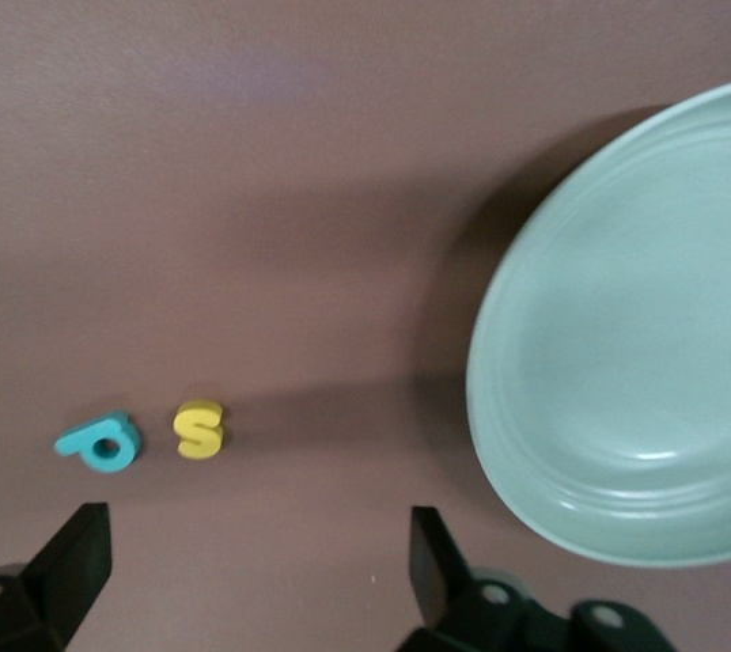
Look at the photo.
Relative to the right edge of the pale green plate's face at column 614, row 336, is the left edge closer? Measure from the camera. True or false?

true

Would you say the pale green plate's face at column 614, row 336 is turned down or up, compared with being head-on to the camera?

down

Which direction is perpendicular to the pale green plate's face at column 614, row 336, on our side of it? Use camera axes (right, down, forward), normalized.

(0.17, 0.35, -0.92)

